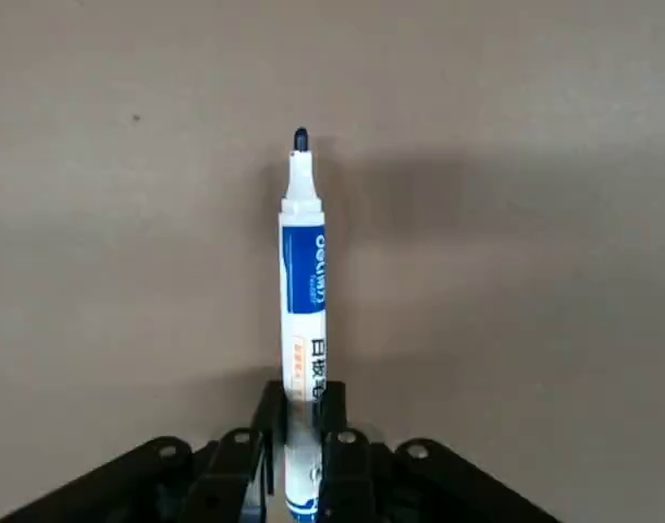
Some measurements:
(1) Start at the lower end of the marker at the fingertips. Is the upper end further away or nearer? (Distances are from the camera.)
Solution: Nearer
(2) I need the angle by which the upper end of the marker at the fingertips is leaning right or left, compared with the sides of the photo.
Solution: 0°
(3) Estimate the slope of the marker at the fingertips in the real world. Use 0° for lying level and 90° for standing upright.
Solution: 2°
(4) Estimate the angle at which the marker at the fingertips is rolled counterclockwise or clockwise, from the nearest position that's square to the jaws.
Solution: Clockwise by 1°
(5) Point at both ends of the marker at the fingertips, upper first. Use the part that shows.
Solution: (x=301, y=128) and (x=303, y=521)
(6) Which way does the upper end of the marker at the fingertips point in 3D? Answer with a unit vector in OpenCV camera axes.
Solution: (0.00, -0.99, -0.13)
